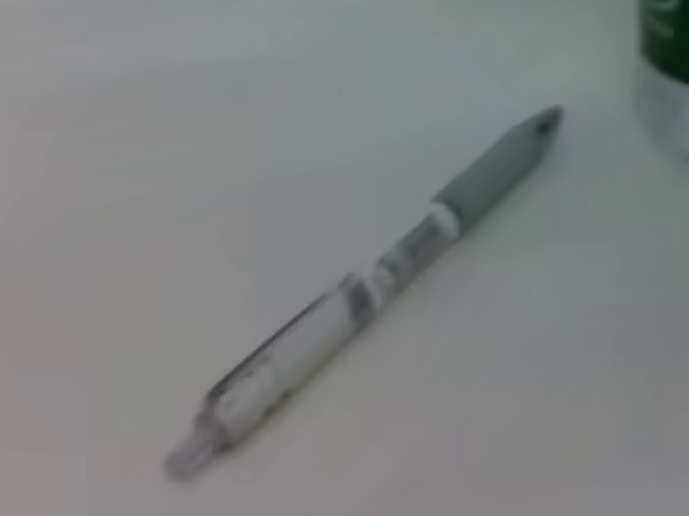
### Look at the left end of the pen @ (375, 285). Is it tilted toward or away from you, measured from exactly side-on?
Toward

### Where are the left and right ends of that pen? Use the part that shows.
(167, 473) and (564, 113)

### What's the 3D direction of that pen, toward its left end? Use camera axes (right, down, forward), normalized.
x=-0.64, y=0.54, z=-0.54

